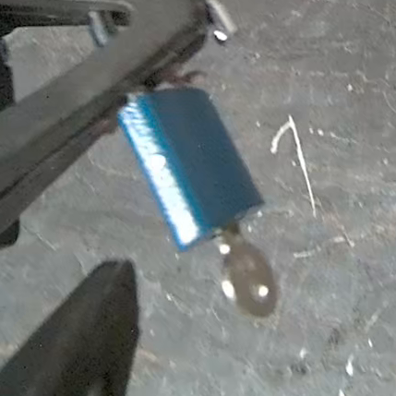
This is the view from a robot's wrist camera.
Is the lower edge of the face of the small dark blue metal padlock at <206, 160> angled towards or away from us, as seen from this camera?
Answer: Towards.
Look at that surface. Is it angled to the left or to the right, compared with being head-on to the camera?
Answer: Right.
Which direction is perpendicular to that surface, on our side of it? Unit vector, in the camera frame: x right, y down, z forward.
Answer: [0.57, -0.48, -0.66]
